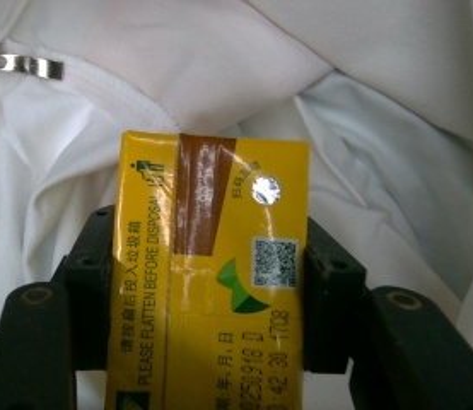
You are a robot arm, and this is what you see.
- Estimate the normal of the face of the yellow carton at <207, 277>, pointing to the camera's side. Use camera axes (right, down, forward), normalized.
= x=0.19, y=-0.07, z=-0.98
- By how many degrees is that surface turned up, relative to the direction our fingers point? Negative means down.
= 22
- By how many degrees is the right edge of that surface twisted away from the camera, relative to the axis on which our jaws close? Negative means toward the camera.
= -1
